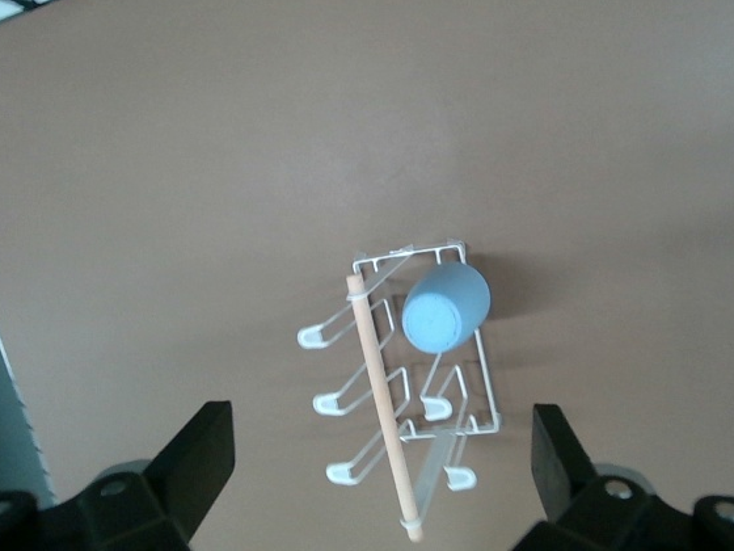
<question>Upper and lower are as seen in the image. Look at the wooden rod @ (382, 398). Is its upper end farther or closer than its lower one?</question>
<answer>Closer.</answer>
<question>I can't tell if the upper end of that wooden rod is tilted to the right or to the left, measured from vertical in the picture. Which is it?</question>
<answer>Left.</answer>
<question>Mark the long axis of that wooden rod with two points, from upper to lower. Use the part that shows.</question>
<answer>(351, 271) and (417, 543)</answer>
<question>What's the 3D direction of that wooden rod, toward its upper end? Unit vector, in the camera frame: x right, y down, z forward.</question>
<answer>(-0.23, -0.96, -0.17)</answer>
